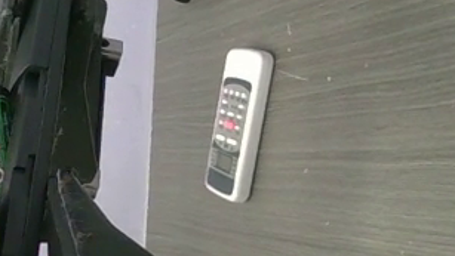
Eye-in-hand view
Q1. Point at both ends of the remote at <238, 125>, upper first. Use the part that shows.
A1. <250, 49> and <225, 200>

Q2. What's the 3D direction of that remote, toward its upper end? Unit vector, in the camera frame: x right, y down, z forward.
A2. [0.15, -0.98, -0.09]

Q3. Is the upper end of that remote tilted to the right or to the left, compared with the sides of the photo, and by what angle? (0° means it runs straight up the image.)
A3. Right by 9°.

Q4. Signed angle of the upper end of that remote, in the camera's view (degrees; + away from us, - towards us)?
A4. -5

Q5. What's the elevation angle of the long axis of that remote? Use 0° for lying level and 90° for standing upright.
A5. 0°.

